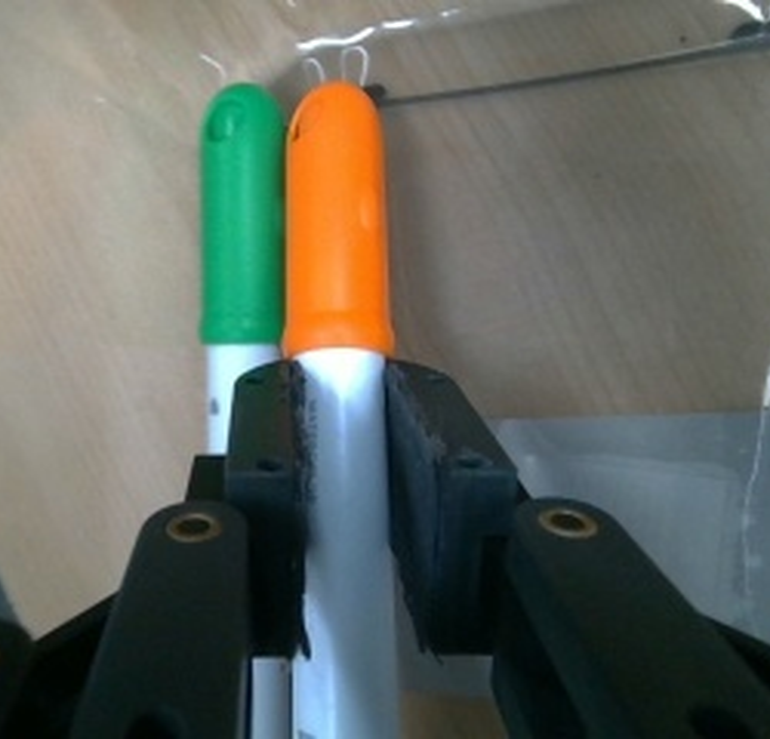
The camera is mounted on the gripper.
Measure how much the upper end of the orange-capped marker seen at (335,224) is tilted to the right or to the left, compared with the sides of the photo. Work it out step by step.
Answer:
Ends: upper (328,84); lower (342,354)
Result: 3° left
